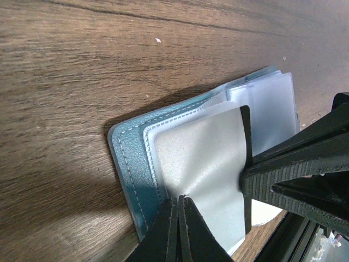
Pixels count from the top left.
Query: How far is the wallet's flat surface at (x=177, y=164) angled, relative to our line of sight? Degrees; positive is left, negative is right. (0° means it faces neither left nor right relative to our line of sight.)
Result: -38
